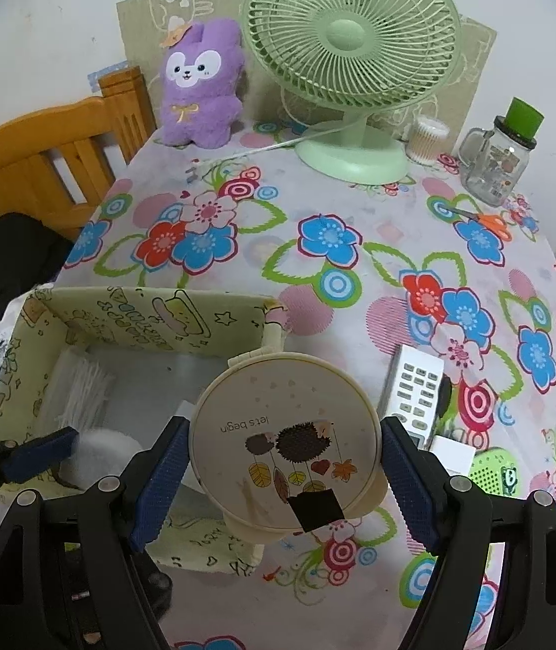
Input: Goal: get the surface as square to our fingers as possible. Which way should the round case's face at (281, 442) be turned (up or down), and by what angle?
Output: turn it down by 16 degrees
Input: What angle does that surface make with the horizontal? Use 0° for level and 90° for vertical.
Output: 23 degrees
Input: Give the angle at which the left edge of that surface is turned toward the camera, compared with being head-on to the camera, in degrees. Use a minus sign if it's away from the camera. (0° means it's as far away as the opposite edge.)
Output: -3
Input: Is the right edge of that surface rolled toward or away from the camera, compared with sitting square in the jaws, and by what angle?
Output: toward by 2 degrees
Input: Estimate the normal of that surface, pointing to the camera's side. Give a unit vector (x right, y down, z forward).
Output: (-0.06, -0.08, -1.00)
